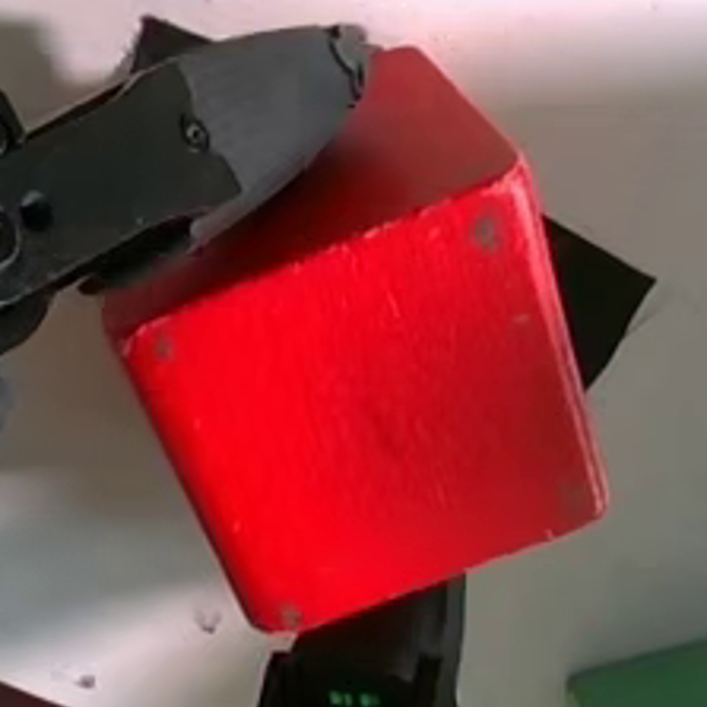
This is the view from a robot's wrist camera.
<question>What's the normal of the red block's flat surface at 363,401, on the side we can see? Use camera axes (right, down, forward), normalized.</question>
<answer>x=0.21, y=0.46, z=-0.86</answer>
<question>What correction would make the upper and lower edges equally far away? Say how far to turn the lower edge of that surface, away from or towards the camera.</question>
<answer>Turn it 30 deg towards the camera.</answer>
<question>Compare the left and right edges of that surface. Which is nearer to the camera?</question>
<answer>Left.</answer>
